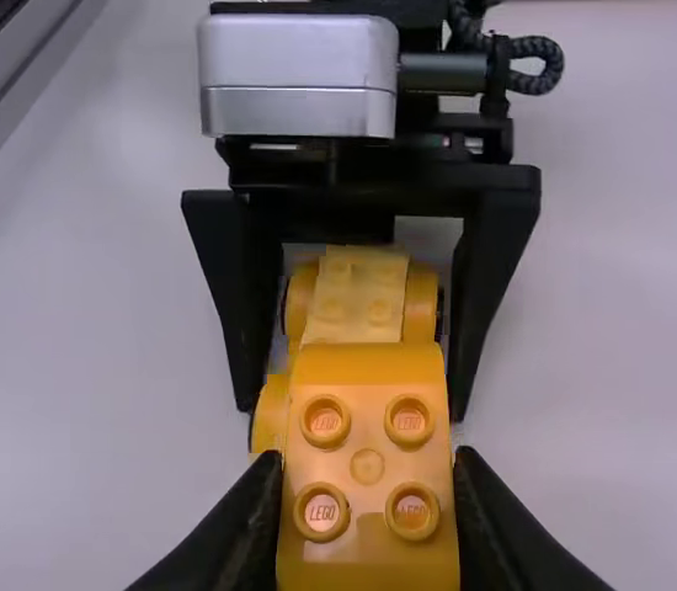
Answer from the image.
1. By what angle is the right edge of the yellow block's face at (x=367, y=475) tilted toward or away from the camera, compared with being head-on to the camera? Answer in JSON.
{"direction": "toward", "degrees": 3}
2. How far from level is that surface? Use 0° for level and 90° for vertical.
7°
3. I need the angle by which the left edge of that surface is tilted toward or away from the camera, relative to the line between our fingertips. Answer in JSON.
{"direction": "away", "degrees": 2}
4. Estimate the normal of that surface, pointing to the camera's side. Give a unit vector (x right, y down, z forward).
[-0.11, -0.46, -0.88]
